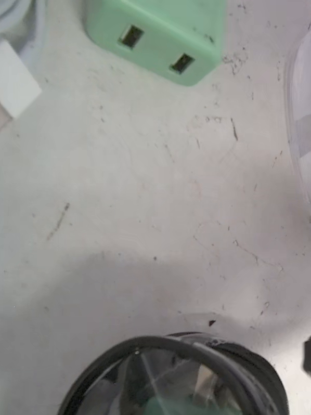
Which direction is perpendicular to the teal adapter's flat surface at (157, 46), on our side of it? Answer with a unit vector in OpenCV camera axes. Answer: x=-0.09, y=0.97, z=-0.21
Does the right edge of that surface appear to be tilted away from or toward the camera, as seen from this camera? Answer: toward
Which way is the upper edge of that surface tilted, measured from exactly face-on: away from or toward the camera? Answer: toward
